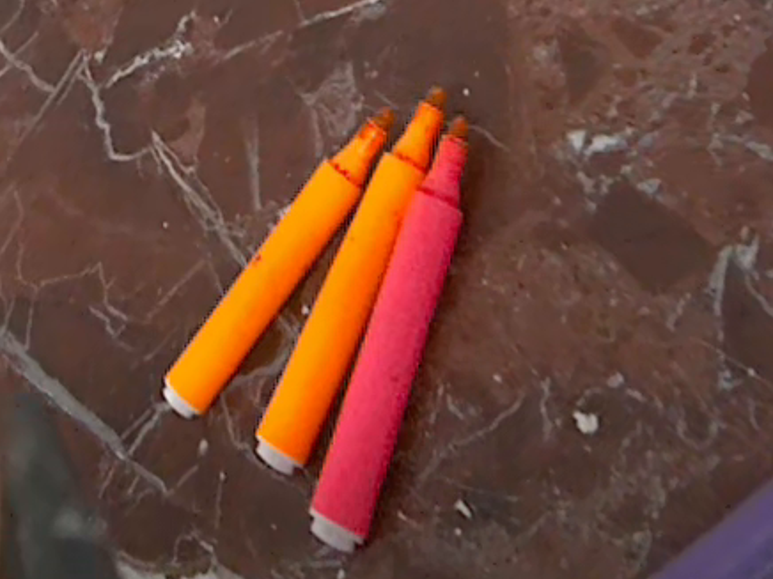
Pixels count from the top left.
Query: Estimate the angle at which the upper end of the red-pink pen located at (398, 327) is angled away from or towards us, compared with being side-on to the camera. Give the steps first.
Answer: Ends: upper (463, 124); lower (329, 546)
Axis, lower to upper (right, down, forward): [0.37, -0.92, 0.09]
Result: 4 deg away from us
